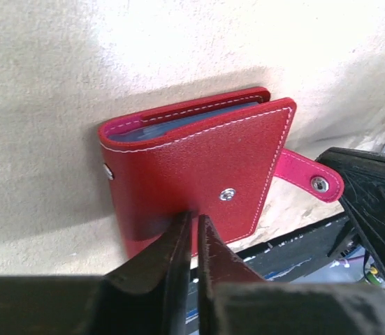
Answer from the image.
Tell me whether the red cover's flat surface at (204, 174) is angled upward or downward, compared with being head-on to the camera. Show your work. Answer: Normal (right, down, forward): [0.43, 0.65, -0.62]
Result: Down.
